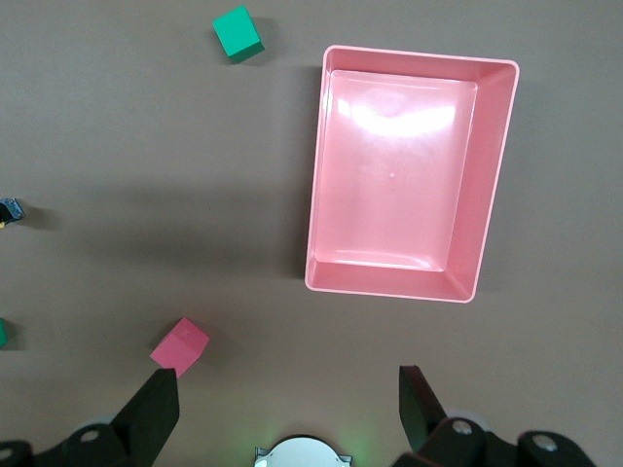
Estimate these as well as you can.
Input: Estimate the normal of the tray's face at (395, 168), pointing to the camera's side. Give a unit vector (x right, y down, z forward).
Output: x=-0.04, y=0.25, z=-0.97
